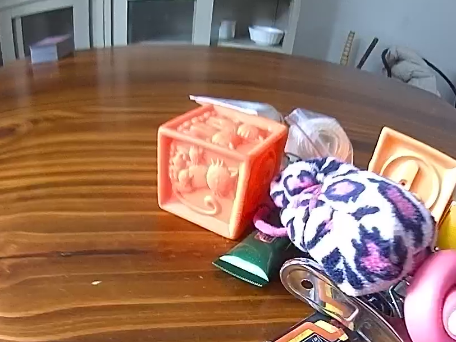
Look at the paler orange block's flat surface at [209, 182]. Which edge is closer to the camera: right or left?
the right edge

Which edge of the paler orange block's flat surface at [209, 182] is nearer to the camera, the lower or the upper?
the upper edge

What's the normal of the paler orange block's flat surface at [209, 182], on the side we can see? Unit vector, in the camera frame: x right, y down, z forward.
(-0.45, 0.34, -0.83)

